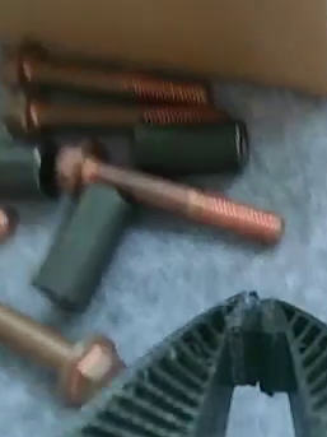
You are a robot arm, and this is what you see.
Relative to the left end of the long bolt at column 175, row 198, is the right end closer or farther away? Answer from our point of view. Closer
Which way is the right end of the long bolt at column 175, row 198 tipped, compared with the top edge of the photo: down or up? Down
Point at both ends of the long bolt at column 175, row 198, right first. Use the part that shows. column 282, row 235 and column 56, row 157
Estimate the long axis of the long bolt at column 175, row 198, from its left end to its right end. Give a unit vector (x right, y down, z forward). x=0.85, y=0.32, z=-0.42
